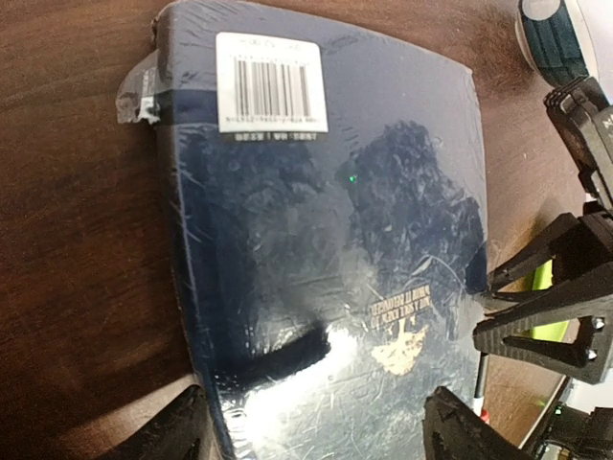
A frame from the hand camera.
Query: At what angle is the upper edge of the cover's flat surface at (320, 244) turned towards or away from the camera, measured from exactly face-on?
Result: Towards by 6 degrees.
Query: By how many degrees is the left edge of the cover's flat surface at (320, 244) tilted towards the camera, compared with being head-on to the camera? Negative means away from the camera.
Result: 32
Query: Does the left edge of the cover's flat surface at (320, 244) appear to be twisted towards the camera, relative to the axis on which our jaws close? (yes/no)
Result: Yes.
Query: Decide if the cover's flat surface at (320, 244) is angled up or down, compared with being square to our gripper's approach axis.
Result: Up.
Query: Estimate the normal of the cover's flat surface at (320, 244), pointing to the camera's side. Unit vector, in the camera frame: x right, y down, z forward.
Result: (0.49, 0.04, -0.87)
